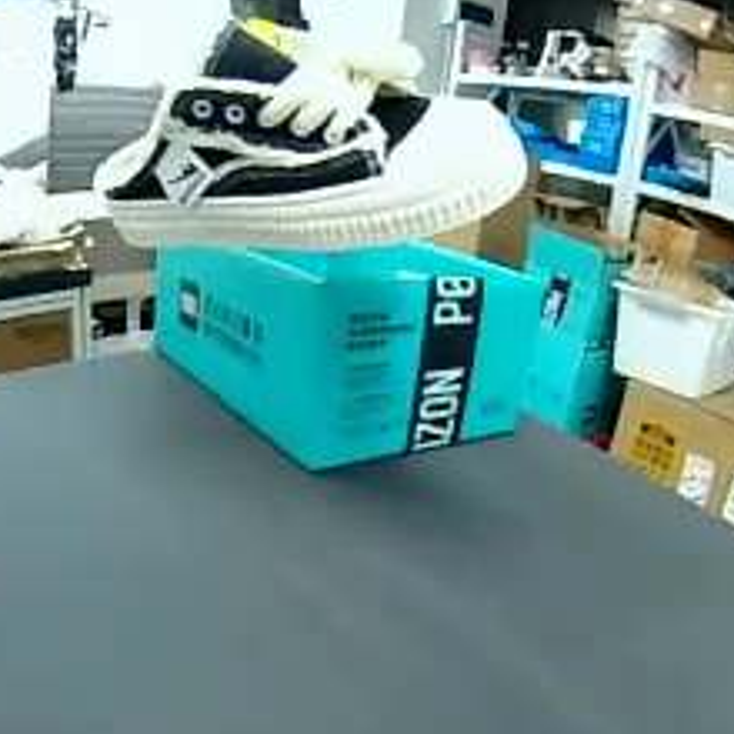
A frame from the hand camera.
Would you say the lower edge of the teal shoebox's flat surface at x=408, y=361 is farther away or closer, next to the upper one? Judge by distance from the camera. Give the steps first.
Normal (right, down, forward): [0.57, 0.32, -0.76]
Result: farther away

